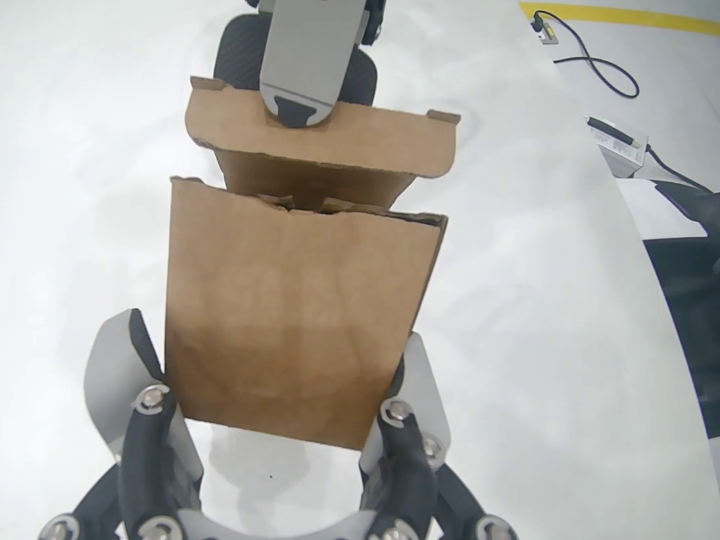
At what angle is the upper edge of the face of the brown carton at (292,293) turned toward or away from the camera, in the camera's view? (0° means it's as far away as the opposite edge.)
11° toward the camera
